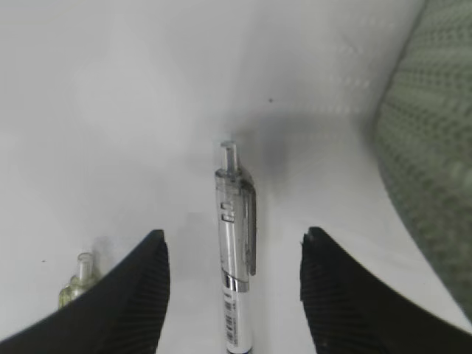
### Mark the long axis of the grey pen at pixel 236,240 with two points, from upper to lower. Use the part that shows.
233,141 and 240,353

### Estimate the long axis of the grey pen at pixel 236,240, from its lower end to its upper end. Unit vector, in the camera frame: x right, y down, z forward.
(-0.03, -0.95, -0.30)

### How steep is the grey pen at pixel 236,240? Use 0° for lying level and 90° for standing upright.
4°

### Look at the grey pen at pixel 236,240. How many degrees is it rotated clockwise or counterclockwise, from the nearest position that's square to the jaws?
2° CCW

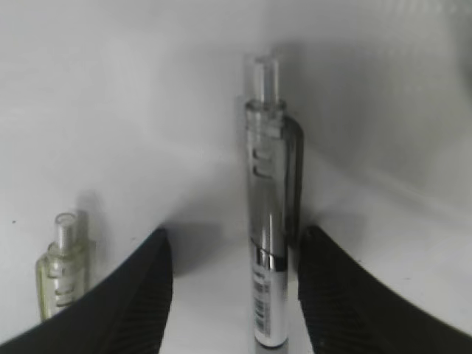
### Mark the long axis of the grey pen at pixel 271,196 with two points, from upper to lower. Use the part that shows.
272,56 and 271,347

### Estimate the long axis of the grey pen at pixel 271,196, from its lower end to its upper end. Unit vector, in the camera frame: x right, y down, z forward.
(-0.03, -0.92, -0.40)

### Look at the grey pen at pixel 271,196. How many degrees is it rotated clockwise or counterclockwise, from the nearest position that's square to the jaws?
2° CCW

